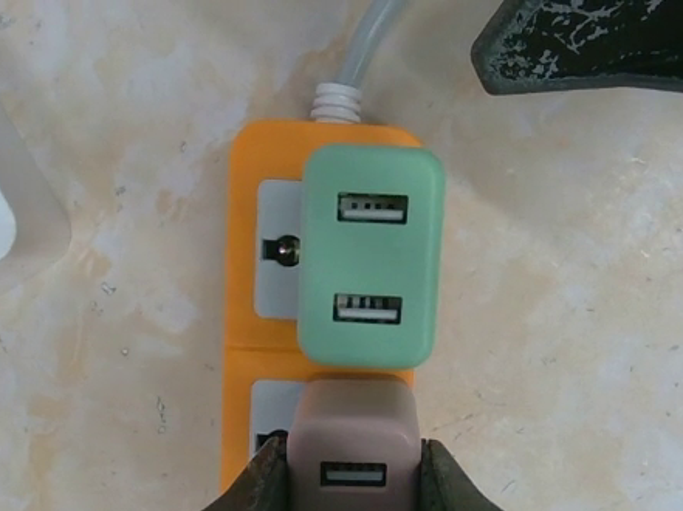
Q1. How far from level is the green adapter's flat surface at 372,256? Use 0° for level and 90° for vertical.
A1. 0 degrees

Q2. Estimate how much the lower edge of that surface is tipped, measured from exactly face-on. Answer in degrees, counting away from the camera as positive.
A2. 0

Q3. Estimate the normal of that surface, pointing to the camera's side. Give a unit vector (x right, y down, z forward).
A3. [-0.03, 0.01, -1.00]

